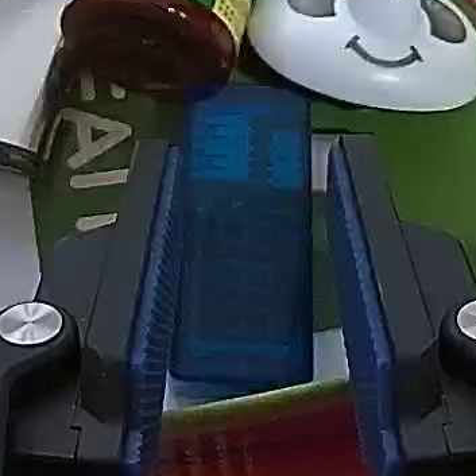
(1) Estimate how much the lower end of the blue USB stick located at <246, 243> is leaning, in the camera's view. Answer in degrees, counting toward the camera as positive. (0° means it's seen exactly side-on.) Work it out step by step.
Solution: Ends: lower <247, 403>; upper <245, 82>
Axis, upper to lower (right, down, forward): x=0.00, y=0.95, z=-0.31
Result: 19
